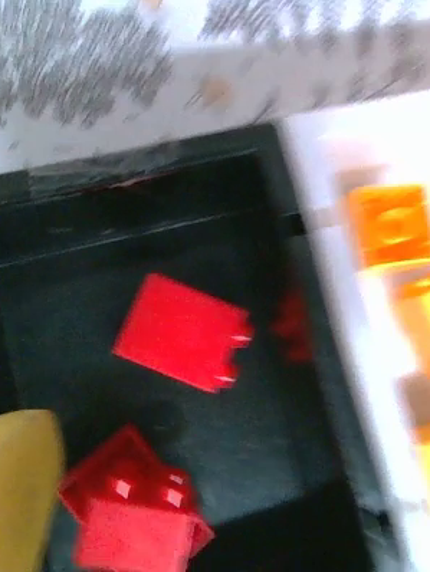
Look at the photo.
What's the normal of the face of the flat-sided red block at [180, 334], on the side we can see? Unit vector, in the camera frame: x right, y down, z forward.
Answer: (0.12, -0.12, -0.99)
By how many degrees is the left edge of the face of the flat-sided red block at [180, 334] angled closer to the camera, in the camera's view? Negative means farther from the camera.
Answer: 3
